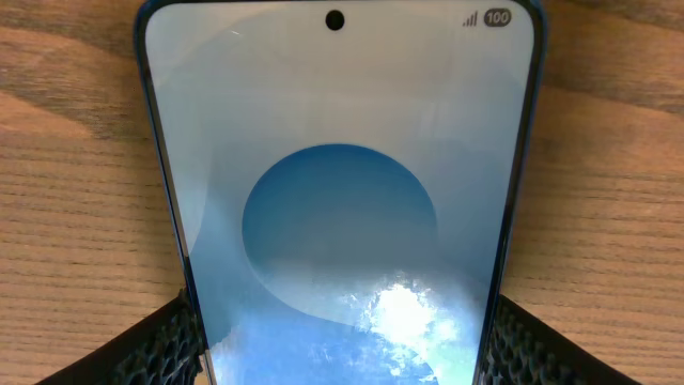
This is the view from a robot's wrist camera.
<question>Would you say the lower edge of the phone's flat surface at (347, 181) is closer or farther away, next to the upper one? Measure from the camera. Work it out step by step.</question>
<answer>Normal (right, down, forward): x=-0.03, y=0.37, z=-0.93
Result: farther away</answer>
